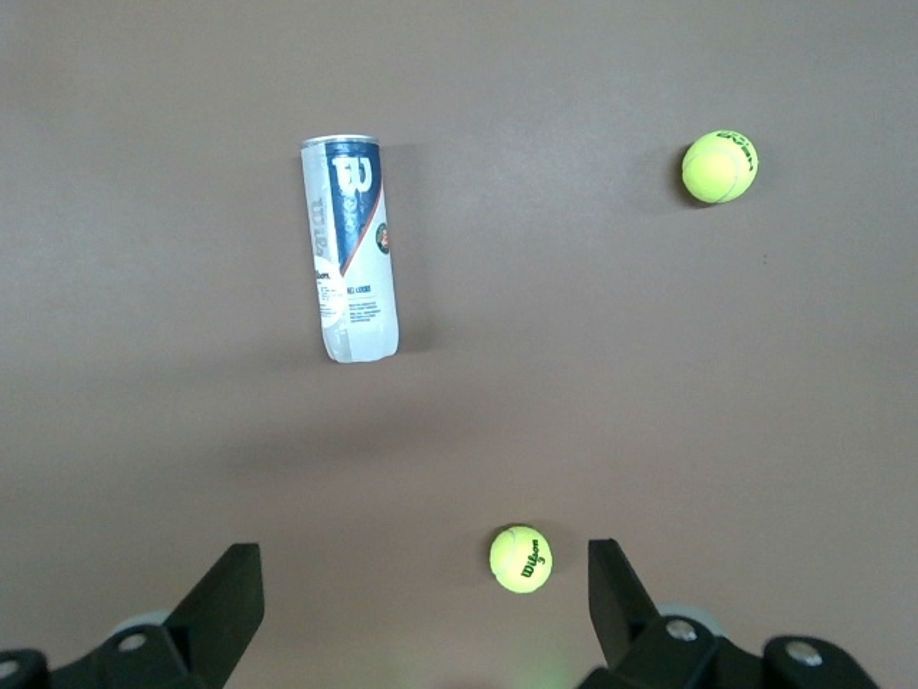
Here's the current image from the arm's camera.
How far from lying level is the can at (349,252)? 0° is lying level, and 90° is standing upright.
2°
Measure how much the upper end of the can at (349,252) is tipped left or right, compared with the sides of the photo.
left by 6°
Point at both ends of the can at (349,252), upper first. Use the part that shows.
(338,135) and (360,361)
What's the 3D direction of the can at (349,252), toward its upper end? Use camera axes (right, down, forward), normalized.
x=-0.06, y=-0.98, z=-0.21
